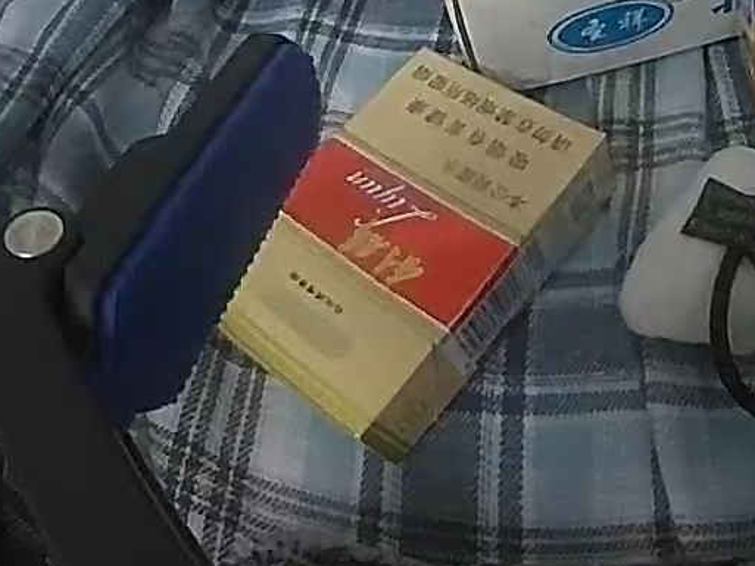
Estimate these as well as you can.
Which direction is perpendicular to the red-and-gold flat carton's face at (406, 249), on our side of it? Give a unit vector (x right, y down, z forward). (-0.29, -0.45, -0.85)
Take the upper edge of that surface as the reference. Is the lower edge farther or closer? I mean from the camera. Closer.
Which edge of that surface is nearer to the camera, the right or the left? Right.
